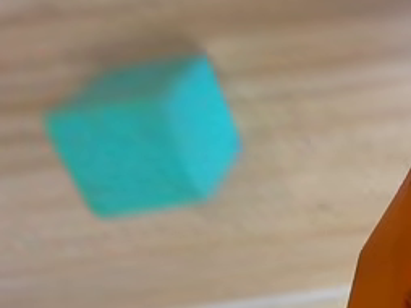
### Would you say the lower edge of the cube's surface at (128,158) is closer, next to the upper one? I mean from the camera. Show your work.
Normal (right, down, forward): x=-0.34, y=0.48, z=-0.81
Result: No.

